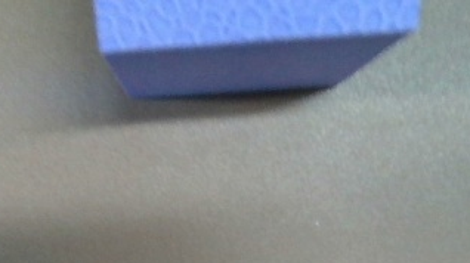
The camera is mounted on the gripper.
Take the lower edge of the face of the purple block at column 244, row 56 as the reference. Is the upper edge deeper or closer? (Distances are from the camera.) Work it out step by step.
Normal (right, down, forward): (0.04, 1.00, -0.09)
Result: Closer

